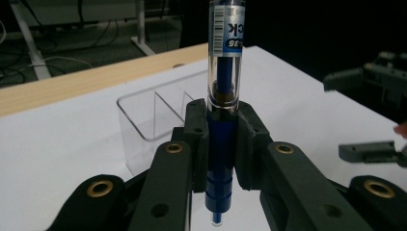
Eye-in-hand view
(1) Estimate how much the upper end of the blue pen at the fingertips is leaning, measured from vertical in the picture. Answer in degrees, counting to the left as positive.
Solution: -2
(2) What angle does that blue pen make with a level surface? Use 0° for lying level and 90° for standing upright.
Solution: 56 deg
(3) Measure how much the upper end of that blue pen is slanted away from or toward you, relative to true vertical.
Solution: 30 deg away from me
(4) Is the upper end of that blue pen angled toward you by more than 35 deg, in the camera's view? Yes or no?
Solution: no
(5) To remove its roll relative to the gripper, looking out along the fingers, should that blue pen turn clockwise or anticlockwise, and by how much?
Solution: turn it 1 deg anticlockwise
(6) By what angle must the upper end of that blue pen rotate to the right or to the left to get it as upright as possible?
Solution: turn it 18 deg to the right
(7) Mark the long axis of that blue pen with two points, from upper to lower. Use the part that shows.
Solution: x=227, y=0 and x=218, y=226
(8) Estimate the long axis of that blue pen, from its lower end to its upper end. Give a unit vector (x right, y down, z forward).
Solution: (0.02, -0.98, -0.19)
